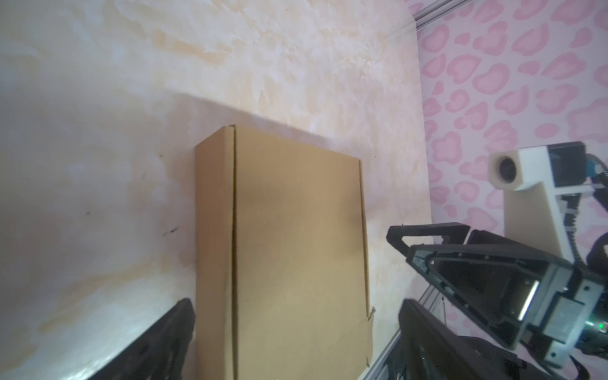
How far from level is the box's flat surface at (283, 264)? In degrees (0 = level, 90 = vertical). 1°.
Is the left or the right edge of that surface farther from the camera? The right edge.
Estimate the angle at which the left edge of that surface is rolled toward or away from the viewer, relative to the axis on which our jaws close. 44° toward the viewer.
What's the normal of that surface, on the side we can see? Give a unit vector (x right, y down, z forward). x=0.73, y=-0.06, z=-0.68
